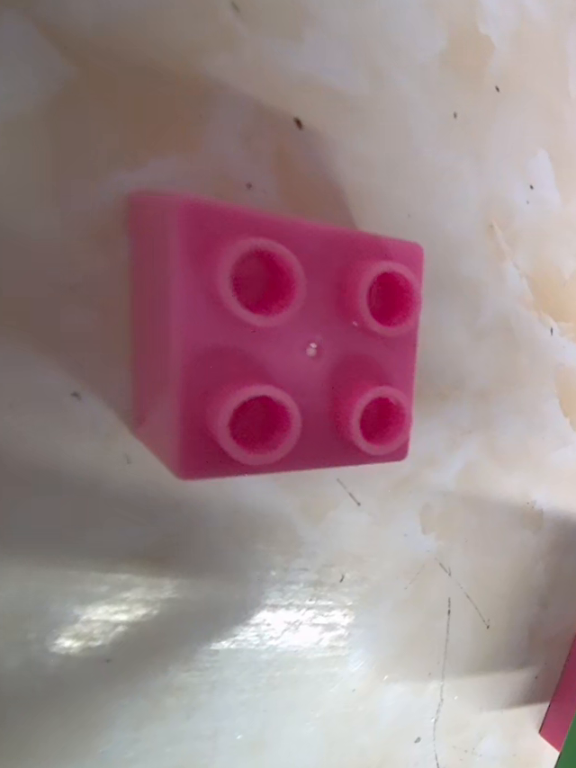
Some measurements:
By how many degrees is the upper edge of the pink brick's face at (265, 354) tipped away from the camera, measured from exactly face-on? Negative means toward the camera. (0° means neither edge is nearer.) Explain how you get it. Normal (right, down, forward): [0.30, 0.17, -0.94]
Result: -8
